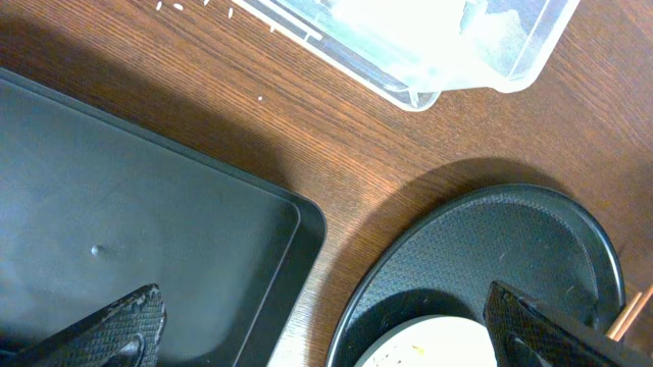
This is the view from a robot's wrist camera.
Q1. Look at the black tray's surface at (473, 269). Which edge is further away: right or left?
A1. right

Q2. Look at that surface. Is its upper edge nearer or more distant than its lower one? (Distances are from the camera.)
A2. nearer

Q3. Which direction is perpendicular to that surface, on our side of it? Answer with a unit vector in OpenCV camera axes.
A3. x=0.29, y=0.13, z=-0.95

